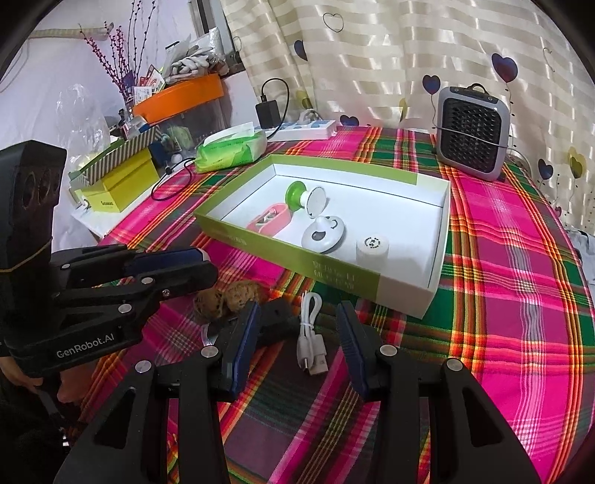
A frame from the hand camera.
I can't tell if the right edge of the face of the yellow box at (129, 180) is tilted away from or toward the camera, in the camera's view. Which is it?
Away from the camera.
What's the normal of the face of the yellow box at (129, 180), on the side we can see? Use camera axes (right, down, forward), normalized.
[0.92, 0.19, -0.35]
